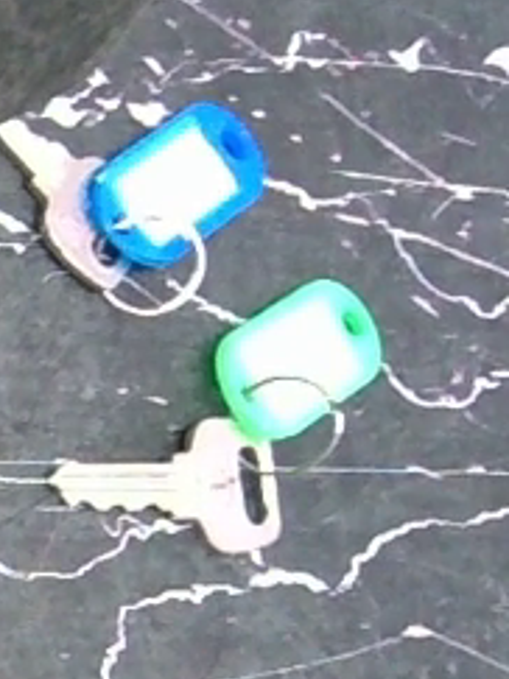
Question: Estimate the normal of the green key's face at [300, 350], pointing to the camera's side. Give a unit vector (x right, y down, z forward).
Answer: x=0.79, y=-0.35, z=-0.50

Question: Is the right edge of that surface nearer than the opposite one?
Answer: No.

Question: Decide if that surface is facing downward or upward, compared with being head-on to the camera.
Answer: Upward.

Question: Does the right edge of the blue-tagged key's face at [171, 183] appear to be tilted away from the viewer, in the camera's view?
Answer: Yes.

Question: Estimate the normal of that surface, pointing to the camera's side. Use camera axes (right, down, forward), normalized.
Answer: x=0.79, y=-0.32, z=-0.52

